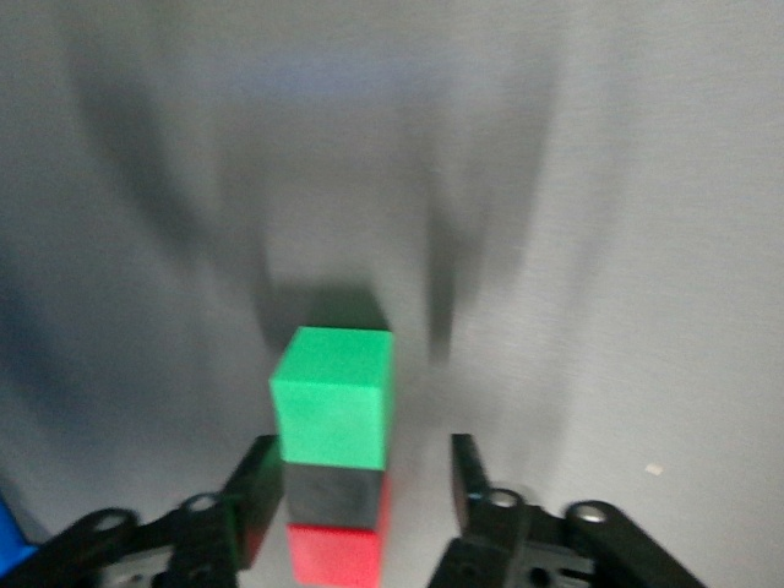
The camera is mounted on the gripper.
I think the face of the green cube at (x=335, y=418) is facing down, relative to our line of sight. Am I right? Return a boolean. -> true
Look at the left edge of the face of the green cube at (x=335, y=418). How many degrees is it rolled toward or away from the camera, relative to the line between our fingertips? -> away by 4°
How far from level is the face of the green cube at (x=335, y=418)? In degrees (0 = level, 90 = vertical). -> 4°
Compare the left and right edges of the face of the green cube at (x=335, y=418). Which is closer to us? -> right
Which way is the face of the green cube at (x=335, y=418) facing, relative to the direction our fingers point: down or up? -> down
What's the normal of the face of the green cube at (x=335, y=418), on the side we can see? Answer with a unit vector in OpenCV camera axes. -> [-0.08, 0.39, -0.92]
